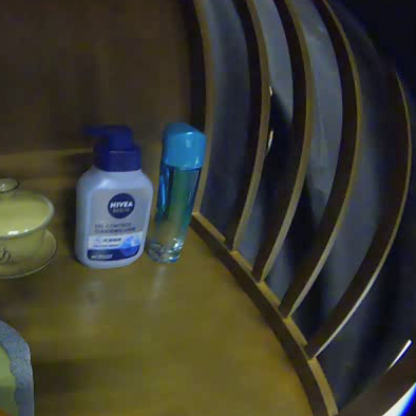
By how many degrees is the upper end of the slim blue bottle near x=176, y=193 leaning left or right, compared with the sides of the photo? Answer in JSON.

{"direction": "right", "degrees": 10}

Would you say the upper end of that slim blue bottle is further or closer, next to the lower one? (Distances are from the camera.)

Closer.

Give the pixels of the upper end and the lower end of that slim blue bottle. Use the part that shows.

x=185, y=123 and x=160, y=262

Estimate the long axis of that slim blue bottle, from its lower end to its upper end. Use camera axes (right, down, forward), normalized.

(0.24, -0.84, -0.49)

